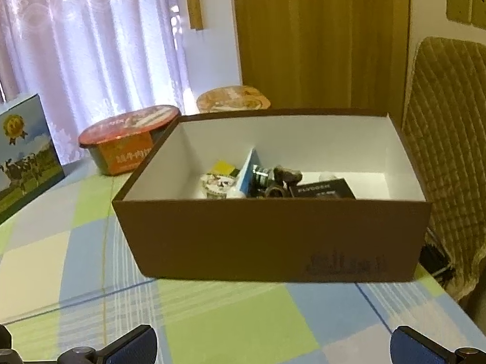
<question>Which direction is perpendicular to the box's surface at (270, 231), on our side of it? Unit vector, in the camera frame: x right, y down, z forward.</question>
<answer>x=-0.16, y=0.54, z=-0.82</answer>
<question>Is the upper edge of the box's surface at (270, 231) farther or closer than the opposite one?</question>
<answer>closer</answer>
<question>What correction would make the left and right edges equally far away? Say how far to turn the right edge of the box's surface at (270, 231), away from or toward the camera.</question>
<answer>turn it away from the camera by 8°</answer>
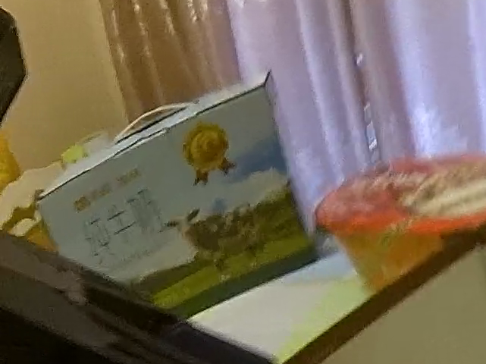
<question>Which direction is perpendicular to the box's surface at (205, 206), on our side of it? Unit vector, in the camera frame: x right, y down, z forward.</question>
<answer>x=-0.06, y=0.31, z=-0.95</answer>
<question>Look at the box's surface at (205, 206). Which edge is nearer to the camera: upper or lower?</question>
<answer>upper</answer>
